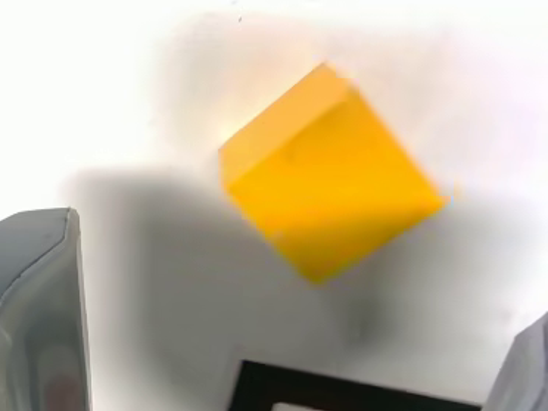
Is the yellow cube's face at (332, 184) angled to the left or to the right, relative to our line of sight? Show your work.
Normal (right, down, forward): [0.09, 0.37, -0.92]
Result: right
